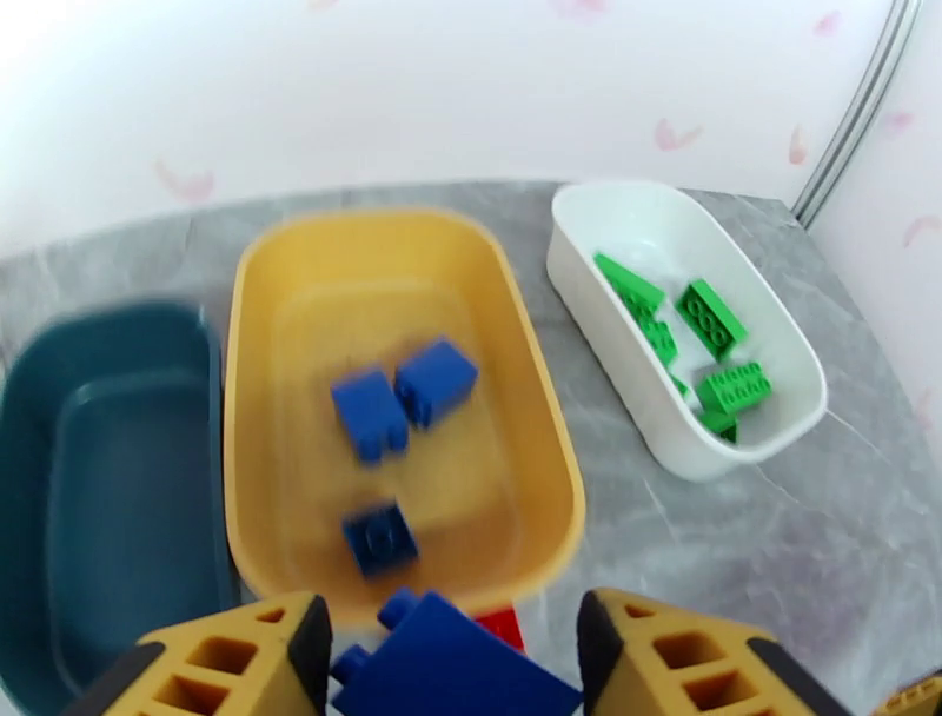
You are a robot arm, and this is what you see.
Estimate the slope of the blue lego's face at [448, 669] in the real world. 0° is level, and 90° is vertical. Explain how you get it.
Normal (right, down, forward): (0.05, -0.41, -0.91)
Up: (0.16, -0.57, -0.81)
Result: 13 degrees
